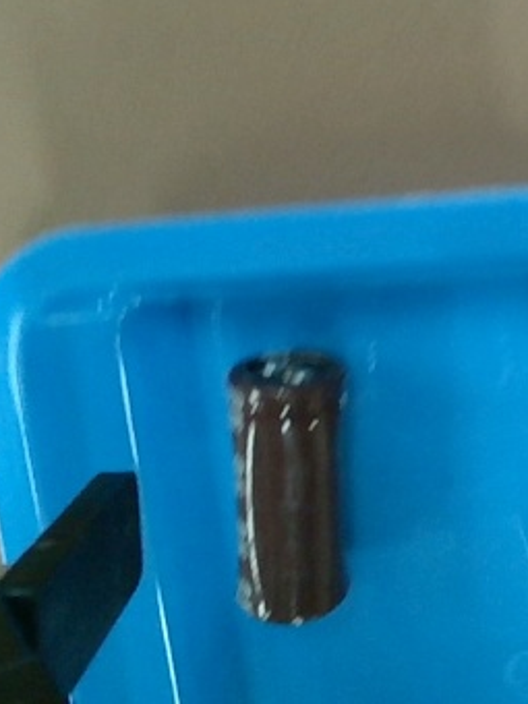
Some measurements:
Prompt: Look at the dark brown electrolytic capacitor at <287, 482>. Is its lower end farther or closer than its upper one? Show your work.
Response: Ends: lower <292, 625>; upper <282, 351>
Axis, upper to lower (right, down, forward): x=0.05, y=0.93, z=0.37
Result: Farther

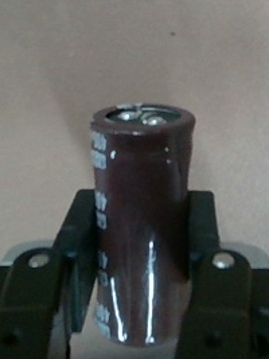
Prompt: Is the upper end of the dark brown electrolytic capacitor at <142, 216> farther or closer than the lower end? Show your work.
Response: Ends: upper <140, 104>; lower <145, 345>
Axis, lower to upper (right, down, forward): x=-0.03, y=-0.94, z=-0.34
Result: Closer

